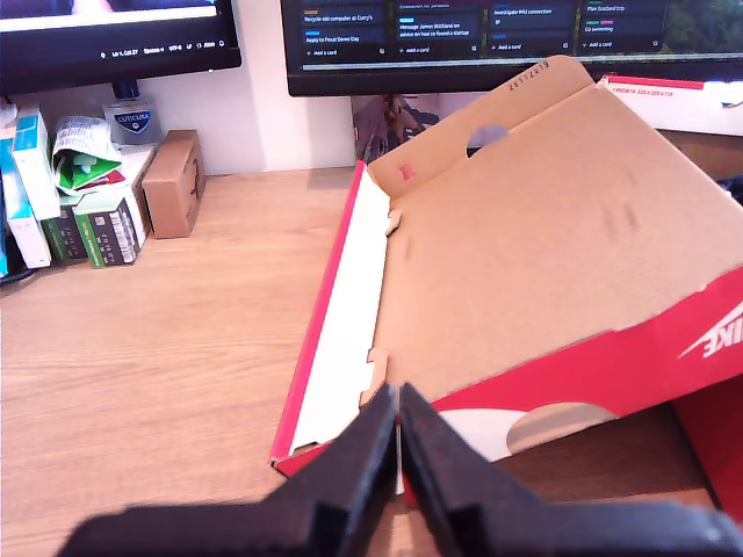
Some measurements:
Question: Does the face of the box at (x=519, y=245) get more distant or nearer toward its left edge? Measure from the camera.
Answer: More distant

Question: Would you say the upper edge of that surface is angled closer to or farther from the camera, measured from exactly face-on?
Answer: Farther

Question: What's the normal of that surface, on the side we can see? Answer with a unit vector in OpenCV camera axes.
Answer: x=-0.57, y=-0.72, z=-0.39

